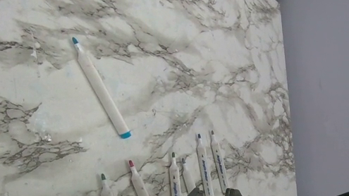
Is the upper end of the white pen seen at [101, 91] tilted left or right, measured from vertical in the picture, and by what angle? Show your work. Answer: Ends: upper [71, 38]; lower [127, 138]
Result: 29° left
